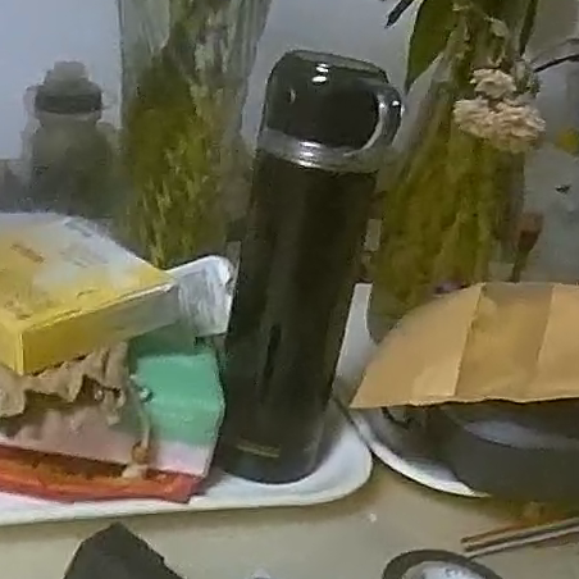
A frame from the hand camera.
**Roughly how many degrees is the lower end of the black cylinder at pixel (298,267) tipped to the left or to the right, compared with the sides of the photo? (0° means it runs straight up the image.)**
left by 11 degrees

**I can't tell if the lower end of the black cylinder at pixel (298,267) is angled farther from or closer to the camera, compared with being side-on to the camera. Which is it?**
farther

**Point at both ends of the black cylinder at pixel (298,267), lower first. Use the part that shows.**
(255,479) and (339,56)

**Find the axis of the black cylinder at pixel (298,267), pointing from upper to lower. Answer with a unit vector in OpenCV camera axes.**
x=-0.18, y=0.91, z=0.38

